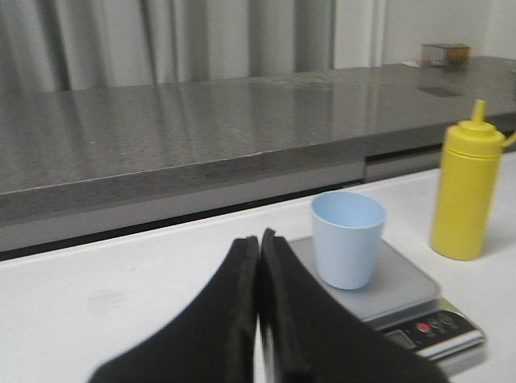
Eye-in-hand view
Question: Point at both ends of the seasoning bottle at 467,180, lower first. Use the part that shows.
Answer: 454,258 and 480,100

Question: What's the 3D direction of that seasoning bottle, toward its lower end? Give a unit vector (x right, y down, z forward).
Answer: x=0.03, y=0.92, z=0.39

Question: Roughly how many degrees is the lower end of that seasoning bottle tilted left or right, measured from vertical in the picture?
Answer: 9° left

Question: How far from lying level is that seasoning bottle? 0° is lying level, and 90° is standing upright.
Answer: 86°

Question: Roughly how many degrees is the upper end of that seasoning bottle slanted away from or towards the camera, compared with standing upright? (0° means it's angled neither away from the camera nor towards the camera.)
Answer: 2° away from the camera

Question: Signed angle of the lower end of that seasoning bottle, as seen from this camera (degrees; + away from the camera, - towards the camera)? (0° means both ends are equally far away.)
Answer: 20

